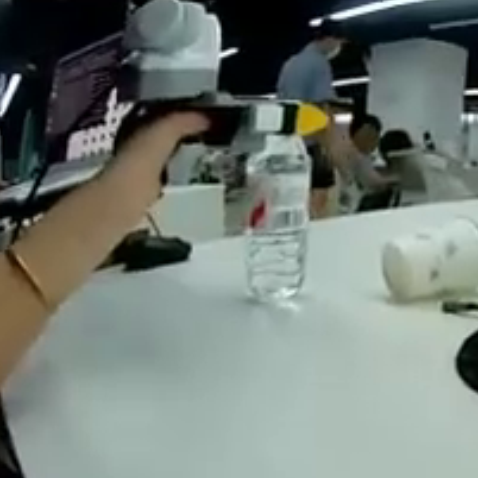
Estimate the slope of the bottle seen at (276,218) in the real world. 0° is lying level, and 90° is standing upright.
85 degrees
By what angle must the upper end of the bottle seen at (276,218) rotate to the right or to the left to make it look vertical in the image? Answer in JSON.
{"turn": "left", "degrees": 2}
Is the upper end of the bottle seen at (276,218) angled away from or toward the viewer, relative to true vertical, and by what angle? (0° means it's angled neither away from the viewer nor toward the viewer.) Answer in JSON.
{"direction": "toward", "degrees": 4}
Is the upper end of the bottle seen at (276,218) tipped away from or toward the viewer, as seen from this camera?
toward
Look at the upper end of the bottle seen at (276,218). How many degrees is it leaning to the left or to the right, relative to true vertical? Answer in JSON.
{"direction": "right", "degrees": 3}
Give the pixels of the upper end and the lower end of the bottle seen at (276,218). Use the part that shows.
(281,136) and (276,300)
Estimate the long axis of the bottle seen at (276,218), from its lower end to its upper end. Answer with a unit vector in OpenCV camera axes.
x=-0.02, y=-0.97, z=-0.23
